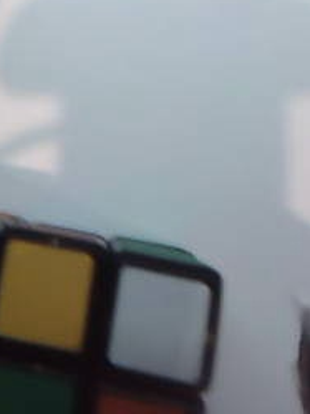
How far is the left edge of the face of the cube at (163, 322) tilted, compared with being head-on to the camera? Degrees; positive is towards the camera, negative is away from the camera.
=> 4
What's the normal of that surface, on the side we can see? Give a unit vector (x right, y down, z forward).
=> x=0.06, y=-0.02, z=-1.00
